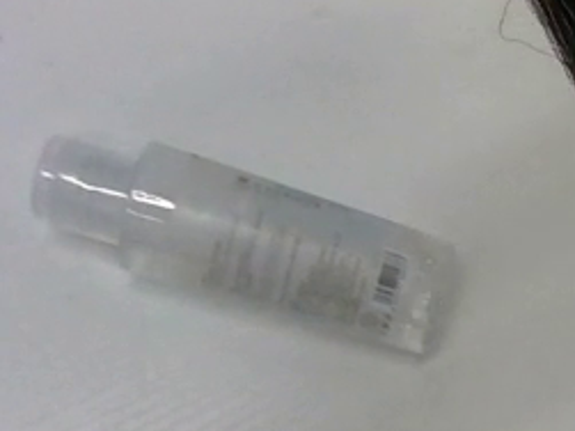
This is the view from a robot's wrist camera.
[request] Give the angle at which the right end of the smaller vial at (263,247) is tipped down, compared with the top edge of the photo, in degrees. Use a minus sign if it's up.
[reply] 17
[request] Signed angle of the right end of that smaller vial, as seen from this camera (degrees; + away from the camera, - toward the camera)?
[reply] -6
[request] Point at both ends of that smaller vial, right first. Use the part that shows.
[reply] (449,305) and (34,175)
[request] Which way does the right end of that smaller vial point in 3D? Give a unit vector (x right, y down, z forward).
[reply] [0.96, 0.28, -0.08]
